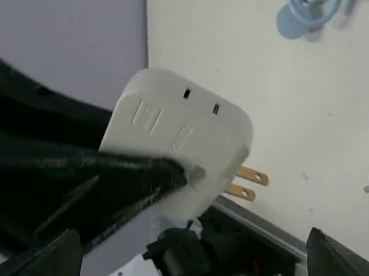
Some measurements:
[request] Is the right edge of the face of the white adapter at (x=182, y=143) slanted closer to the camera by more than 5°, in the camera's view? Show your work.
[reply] Normal (right, down, forward): [-0.20, 0.57, -0.80]
Result: Yes
